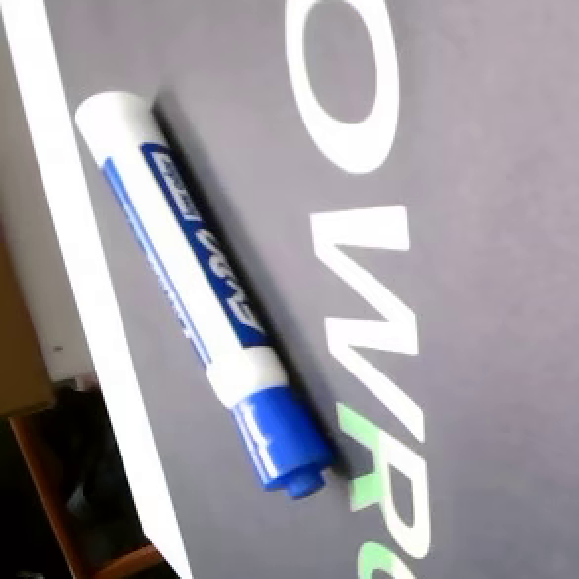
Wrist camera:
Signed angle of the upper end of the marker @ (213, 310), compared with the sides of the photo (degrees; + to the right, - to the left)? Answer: -28
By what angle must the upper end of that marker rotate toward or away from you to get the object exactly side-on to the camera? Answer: turn it 26° toward me
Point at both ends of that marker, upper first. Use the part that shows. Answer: (101, 93) and (311, 492)
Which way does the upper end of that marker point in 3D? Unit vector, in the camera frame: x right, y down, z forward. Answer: x=-0.39, y=-0.83, z=0.40
